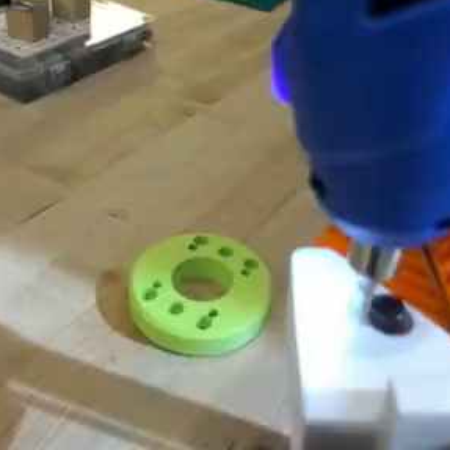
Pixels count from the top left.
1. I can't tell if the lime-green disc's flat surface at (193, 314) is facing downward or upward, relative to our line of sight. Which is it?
upward
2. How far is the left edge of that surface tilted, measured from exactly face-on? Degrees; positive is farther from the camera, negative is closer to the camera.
-4
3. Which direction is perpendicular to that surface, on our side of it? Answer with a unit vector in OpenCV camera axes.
(0.10, -0.70, -0.70)
